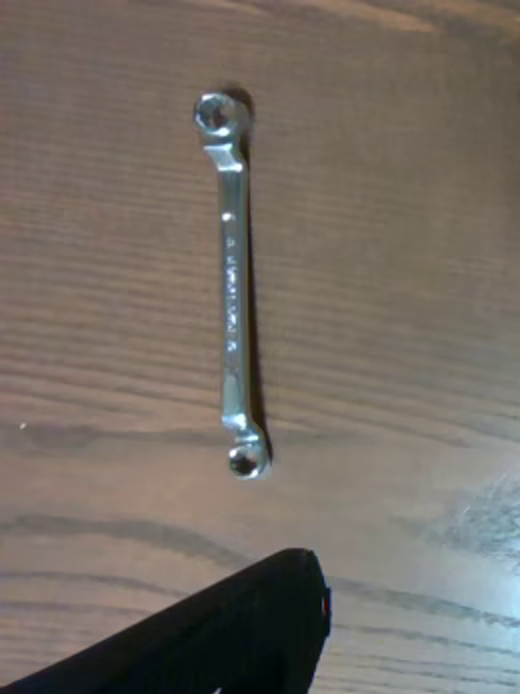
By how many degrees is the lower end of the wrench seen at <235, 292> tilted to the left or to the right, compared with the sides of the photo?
Right by 2 degrees.

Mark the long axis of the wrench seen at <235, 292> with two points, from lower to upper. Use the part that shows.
<244, 480> and <227, 93>

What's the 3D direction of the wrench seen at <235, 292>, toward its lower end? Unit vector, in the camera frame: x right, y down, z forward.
[0.03, 1.00, -0.05]

